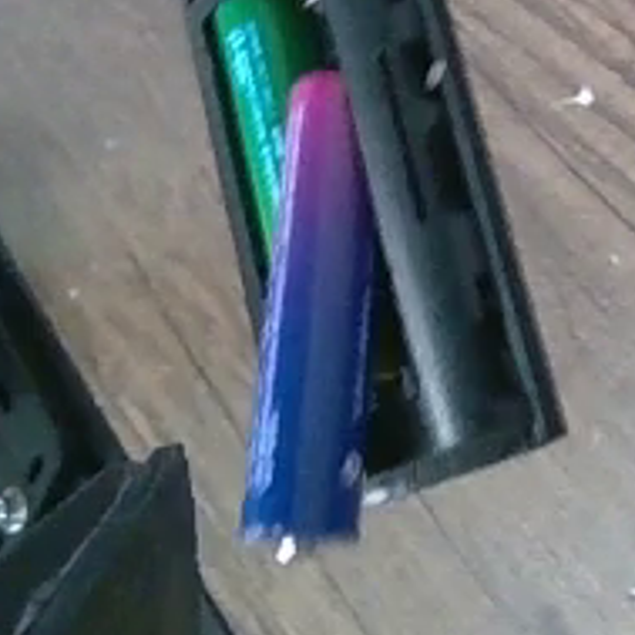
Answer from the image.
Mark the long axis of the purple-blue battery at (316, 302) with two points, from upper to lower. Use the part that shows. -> (332, 71) and (299, 546)
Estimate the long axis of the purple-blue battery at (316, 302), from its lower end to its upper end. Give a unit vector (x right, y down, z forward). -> [0.05, -0.98, 0.19]
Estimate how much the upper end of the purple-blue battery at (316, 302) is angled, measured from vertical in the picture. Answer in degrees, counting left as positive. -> -4
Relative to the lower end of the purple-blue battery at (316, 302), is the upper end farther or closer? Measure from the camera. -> farther
